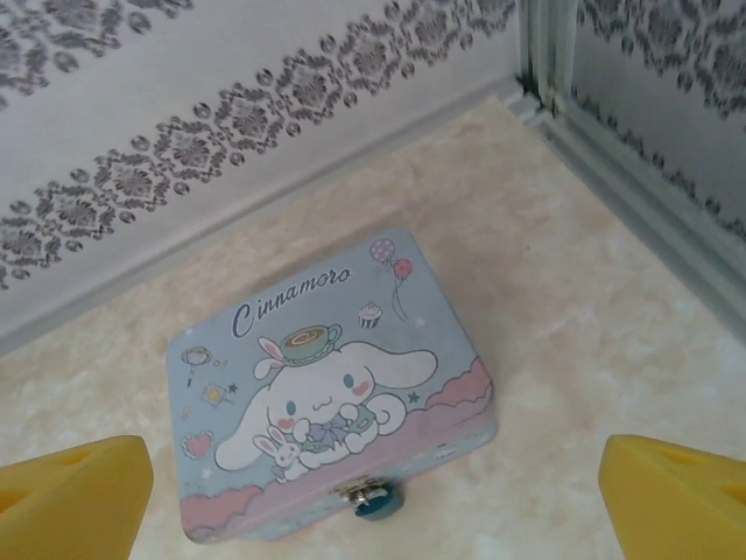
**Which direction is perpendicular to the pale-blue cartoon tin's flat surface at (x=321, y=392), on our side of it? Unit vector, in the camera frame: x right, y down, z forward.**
x=-0.28, y=-0.48, z=-0.83

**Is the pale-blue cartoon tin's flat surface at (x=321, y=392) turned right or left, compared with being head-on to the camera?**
Left.

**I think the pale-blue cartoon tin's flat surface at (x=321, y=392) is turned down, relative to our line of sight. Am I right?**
No.

